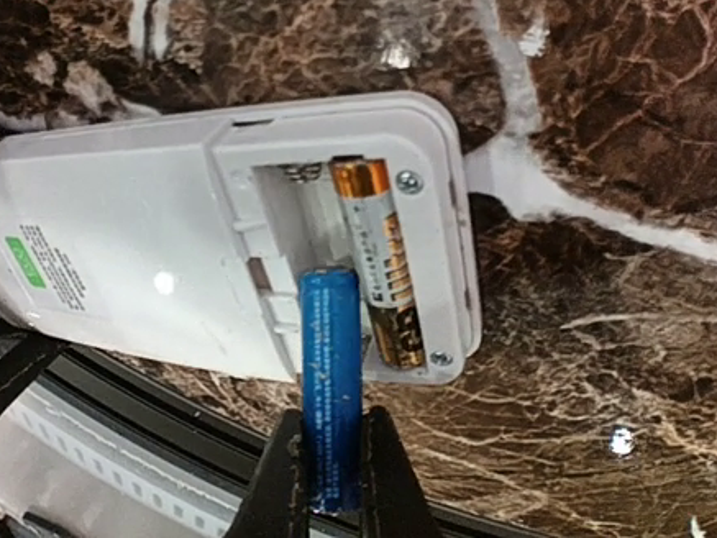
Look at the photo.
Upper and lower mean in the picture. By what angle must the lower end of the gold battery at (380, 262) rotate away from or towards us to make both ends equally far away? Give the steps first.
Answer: Ends: lower (405, 369); upper (355, 156)
Axis, upper to lower (right, down, forward): [0.21, 0.78, 0.58]
Result: Turn it towards us by 37 deg
